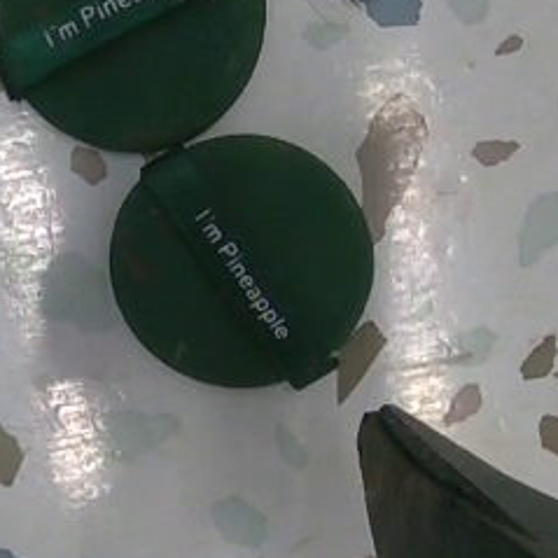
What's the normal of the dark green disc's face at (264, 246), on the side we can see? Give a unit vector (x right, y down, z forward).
(0.27, 0.08, -0.96)
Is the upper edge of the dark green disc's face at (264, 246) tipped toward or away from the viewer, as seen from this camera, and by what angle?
3 degrees toward.
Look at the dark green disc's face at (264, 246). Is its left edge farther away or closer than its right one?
Closer.
